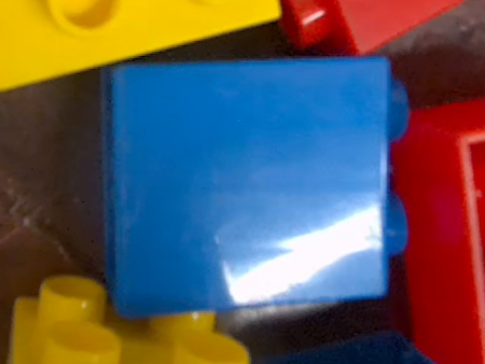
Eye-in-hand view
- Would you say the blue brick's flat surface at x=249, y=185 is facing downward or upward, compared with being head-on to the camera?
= down
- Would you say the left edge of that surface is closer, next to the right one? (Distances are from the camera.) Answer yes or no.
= yes
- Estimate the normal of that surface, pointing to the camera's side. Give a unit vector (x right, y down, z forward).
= (0.28, 0.21, -0.94)
